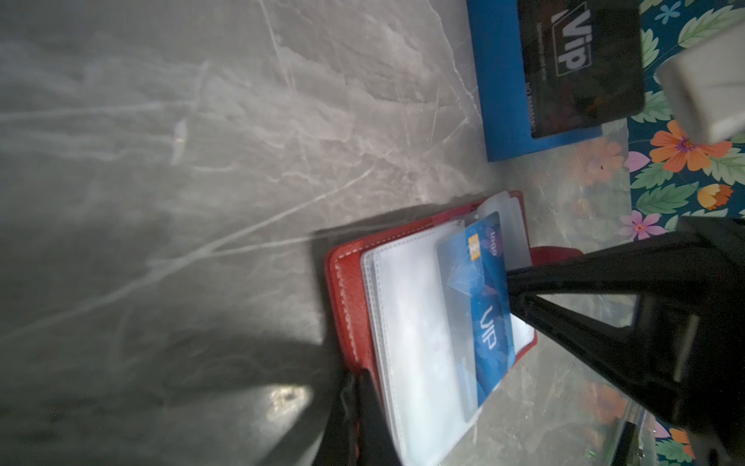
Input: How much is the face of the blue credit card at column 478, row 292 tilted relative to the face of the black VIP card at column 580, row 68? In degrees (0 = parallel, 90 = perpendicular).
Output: 57°
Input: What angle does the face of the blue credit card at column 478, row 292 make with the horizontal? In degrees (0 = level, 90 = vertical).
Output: 3°
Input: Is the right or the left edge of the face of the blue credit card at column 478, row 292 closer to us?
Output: The left edge
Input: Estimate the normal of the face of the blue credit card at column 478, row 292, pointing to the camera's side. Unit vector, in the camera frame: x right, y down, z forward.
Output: x=0.59, y=-0.02, z=-0.81
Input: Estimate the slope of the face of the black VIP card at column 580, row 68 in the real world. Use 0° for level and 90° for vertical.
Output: 59°
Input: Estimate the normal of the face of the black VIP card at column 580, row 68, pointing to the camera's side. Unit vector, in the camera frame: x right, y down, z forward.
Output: x=-0.33, y=0.20, z=-0.92
